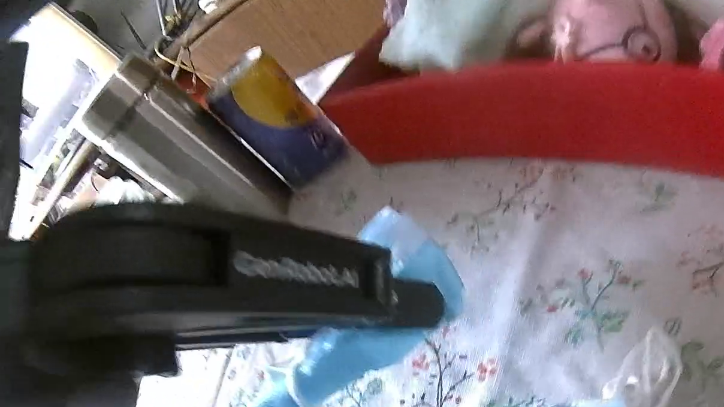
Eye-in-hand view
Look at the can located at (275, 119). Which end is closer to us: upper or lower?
The upper end.

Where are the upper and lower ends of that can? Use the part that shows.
(227, 68) and (323, 171)

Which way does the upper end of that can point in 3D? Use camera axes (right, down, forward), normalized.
(-0.52, -0.62, -0.59)

